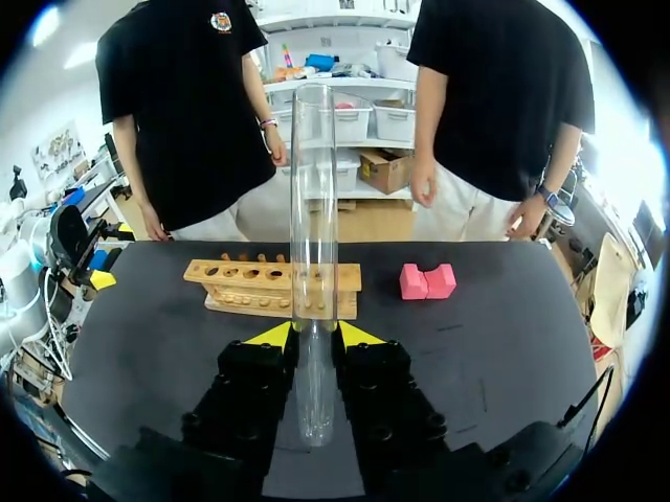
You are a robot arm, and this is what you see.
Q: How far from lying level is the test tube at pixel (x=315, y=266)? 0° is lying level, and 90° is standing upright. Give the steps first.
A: Ends: lower (x=319, y=447); upper (x=314, y=84)
Axis, upper to lower (right, down, forward): [0.02, 1.00, -0.08]
Up: [-0.01, -0.68, -0.73]
Result: 38°
